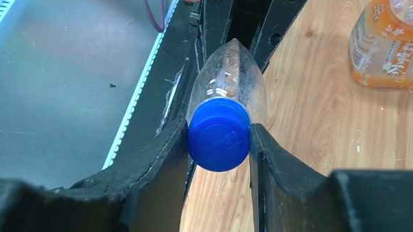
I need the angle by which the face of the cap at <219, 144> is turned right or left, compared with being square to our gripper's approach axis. Right by 5 degrees.
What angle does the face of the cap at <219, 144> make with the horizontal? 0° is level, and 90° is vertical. 43 degrees.
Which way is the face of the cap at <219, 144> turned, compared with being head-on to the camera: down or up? Down.
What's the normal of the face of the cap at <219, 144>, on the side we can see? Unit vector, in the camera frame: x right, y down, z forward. x=-0.02, y=0.37, z=-0.93
